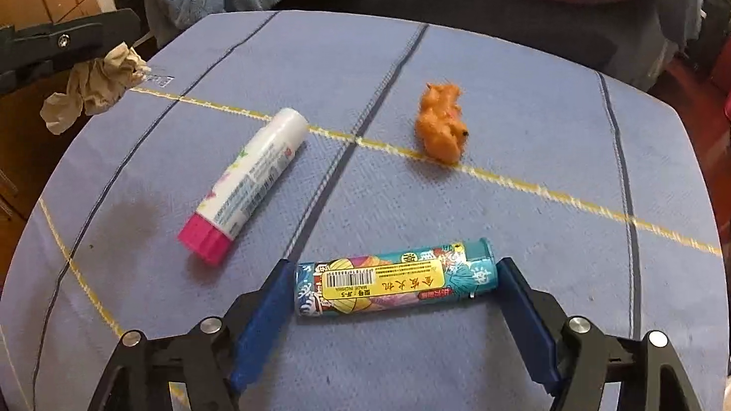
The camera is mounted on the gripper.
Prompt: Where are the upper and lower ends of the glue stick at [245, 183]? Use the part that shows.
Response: [302, 115] and [194, 254]

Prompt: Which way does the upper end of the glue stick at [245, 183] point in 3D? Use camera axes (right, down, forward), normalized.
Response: x=0.46, y=-0.78, z=0.42

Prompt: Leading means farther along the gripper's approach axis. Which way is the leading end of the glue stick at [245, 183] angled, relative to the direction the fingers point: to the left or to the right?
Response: To the right

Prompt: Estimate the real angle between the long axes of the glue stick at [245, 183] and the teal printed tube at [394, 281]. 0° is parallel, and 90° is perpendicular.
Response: 57 deg

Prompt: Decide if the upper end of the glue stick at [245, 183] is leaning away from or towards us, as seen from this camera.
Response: Away from us

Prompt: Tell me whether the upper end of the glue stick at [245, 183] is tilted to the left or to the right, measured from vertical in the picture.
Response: To the right

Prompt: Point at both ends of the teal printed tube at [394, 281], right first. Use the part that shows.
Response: [496, 262] and [292, 292]

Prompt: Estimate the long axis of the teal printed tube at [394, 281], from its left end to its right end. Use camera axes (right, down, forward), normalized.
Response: x=0.99, y=-0.14, z=-0.04

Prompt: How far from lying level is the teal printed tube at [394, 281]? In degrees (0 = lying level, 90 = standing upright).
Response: 1 deg

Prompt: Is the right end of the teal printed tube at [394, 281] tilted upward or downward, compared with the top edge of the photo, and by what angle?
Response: 8 deg upward

